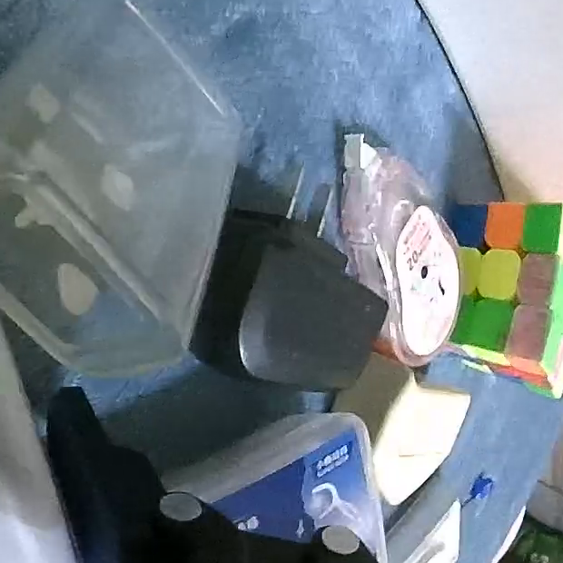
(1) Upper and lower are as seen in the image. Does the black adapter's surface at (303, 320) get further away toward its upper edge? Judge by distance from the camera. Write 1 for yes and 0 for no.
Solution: 0
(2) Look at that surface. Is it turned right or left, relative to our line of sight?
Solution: Right.
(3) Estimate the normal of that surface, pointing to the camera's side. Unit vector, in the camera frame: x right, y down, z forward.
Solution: x=0.66, y=0.18, z=-0.73
